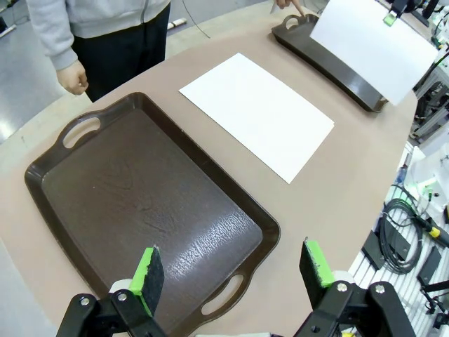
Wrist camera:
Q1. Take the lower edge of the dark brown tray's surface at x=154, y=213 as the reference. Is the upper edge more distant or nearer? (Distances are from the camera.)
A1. More distant

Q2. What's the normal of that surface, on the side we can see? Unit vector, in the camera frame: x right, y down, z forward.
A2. [0.17, -0.42, -0.89]

